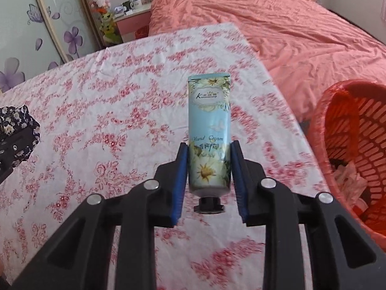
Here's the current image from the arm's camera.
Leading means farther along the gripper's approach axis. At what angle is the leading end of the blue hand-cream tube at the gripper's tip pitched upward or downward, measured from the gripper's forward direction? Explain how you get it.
Ends: upper (x=209, y=72); lower (x=210, y=198)
Axis, lower to upper (right, down, forward): x=0.03, y=-0.95, z=0.32
Fingers: x=0.08, y=-0.46, z=0.88
Result: Up by 44 degrees
